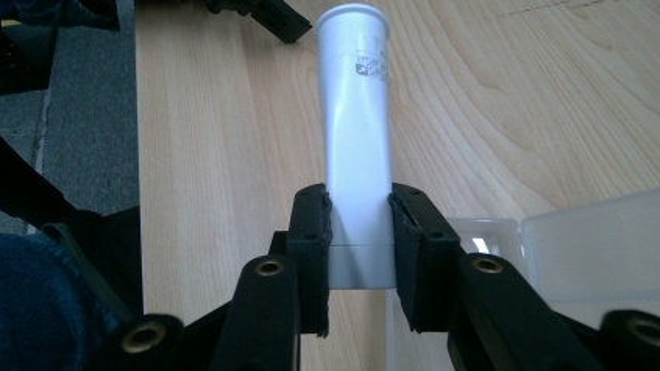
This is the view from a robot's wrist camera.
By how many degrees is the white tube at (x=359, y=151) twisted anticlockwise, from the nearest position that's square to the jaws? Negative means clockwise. 3
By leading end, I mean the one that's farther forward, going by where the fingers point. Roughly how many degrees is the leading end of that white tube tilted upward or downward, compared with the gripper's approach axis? 69 deg upward
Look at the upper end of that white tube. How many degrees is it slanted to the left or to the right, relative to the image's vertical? 3 deg to the left
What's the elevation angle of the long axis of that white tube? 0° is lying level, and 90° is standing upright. 20 deg
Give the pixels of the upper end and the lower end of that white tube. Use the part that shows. (x=351, y=4) and (x=366, y=288)
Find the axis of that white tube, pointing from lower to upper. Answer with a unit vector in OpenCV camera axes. (-0.05, -1.00, 0.05)
